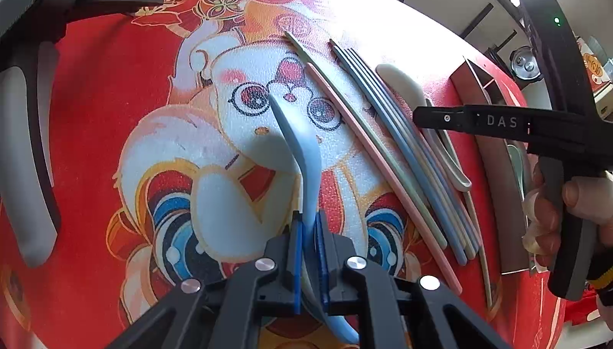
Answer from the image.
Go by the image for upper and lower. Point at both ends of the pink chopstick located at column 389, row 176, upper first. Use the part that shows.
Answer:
column 306, row 63 and column 458, row 294
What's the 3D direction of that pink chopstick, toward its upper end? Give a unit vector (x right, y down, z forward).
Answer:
[-0.54, -0.83, 0.15]
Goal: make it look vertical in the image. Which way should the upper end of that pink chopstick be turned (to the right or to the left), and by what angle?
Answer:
turn it to the right by 33 degrees
